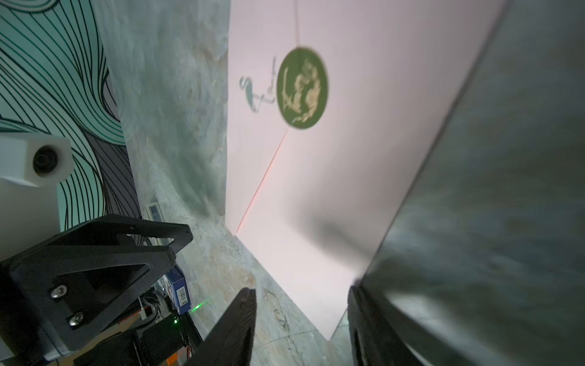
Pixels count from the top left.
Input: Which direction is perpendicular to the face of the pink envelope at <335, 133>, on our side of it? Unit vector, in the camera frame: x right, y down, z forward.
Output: [-0.70, 0.27, -0.66]
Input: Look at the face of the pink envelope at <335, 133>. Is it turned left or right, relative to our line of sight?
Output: left
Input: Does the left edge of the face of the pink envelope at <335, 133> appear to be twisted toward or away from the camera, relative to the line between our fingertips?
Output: away from the camera
